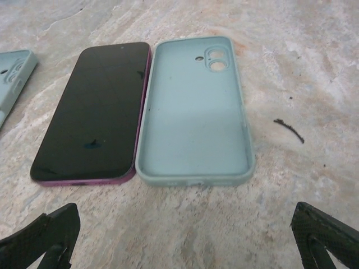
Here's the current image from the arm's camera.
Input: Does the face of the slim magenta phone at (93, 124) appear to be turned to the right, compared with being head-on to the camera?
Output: no
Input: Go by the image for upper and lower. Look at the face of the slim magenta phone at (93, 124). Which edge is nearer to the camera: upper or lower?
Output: lower
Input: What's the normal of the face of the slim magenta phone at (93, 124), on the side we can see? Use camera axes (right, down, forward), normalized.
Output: (-0.10, -0.57, -0.81)
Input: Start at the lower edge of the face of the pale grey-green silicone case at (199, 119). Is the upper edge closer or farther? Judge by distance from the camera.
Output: farther
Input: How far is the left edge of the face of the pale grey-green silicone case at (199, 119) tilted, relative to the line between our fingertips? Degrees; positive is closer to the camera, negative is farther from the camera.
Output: -4
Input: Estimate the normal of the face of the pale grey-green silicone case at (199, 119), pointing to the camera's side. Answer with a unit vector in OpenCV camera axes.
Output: (-0.09, -0.59, -0.80)
